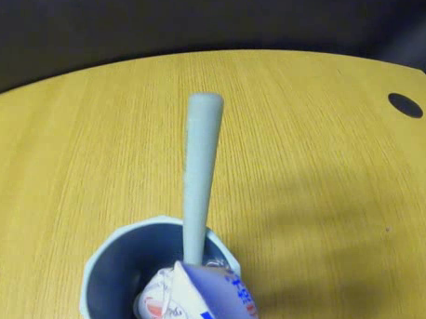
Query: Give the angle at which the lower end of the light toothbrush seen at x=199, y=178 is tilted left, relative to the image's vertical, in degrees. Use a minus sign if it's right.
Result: 5
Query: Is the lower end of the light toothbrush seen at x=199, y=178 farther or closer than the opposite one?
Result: Farther.
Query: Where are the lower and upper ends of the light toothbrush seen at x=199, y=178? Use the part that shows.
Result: x=191, y=263 and x=205, y=92
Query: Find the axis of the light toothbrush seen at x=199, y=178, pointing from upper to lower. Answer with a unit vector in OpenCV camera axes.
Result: (-0.09, 0.94, 0.32)
